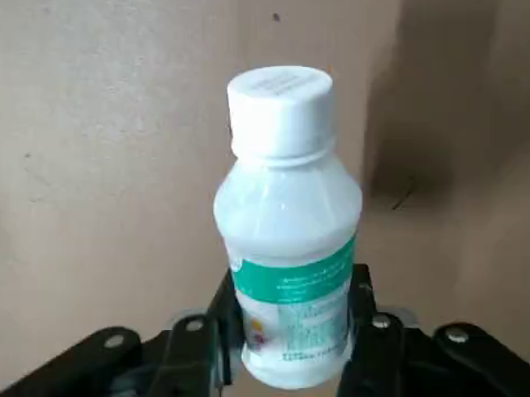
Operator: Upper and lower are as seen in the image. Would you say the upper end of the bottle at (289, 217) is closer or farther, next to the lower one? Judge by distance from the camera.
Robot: closer
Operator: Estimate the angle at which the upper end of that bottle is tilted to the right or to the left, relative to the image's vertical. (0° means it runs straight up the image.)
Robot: 5° left
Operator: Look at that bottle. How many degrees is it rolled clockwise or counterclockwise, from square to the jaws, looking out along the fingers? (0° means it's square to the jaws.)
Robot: 3° CCW
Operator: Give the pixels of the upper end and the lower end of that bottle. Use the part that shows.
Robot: (275, 66) and (304, 387)
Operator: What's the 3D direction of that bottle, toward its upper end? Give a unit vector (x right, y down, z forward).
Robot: (-0.10, -0.91, -0.39)
